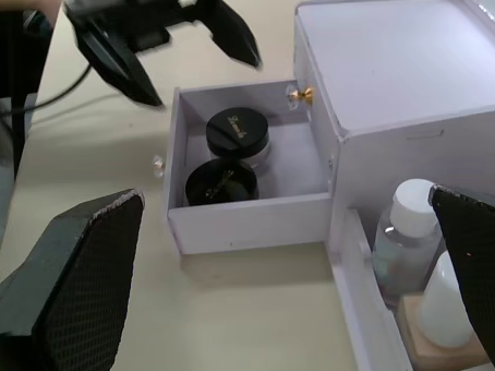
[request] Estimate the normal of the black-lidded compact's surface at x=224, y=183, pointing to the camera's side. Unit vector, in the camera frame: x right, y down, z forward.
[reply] [-0.14, -0.55, -0.82]
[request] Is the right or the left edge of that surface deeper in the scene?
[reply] The left edge.
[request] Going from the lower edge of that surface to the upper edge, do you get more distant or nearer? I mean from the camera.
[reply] More distant.
